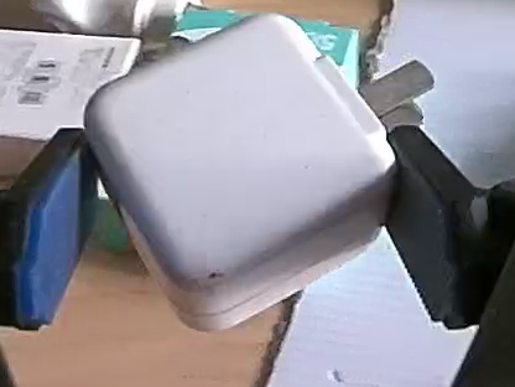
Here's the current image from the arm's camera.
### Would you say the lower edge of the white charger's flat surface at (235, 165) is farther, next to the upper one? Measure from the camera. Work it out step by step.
Normal (right, down, forward): x=-0.05, y=-0.39, z=-0.92
Result: No.

